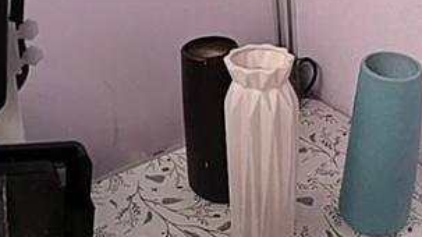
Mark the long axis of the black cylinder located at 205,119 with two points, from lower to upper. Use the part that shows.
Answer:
205,202 and 203,36
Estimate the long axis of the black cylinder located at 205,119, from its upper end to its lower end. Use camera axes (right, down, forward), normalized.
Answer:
(0.00, 0.88, 0.48)
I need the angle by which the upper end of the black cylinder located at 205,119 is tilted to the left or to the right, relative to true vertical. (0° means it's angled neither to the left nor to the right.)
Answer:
5 degrees to the right.
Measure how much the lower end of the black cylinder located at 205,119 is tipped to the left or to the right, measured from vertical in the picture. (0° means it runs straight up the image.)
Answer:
1 degree to the right.
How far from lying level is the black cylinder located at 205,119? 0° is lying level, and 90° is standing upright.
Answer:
85 degrees.
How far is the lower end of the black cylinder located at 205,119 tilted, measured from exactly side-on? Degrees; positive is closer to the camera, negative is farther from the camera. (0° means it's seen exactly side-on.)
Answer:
-30
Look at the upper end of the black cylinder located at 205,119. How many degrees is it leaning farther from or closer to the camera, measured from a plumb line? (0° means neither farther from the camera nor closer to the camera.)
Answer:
2 degrees farther from the camera.
